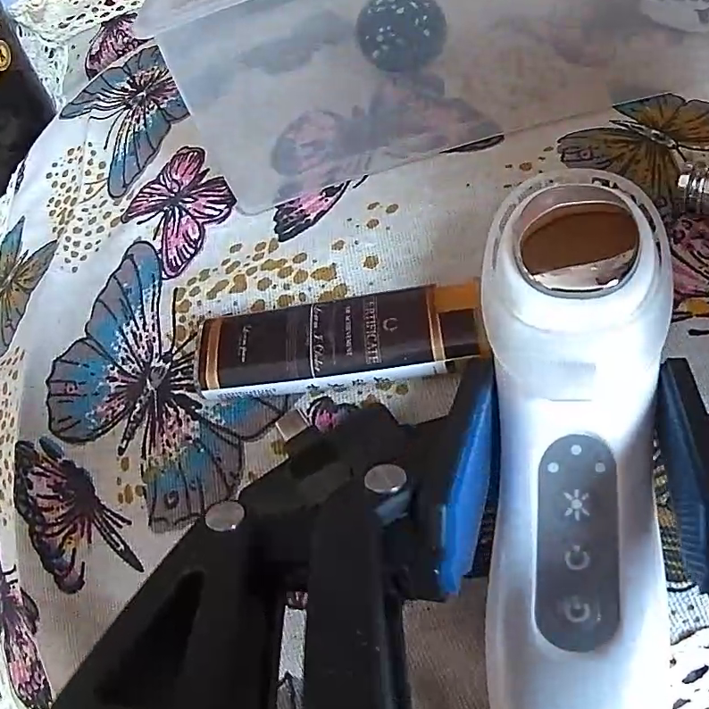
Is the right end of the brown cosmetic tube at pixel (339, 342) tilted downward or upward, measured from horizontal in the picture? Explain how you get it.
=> Ends: right (484, 319); left (196, 361)
Result: Upward.
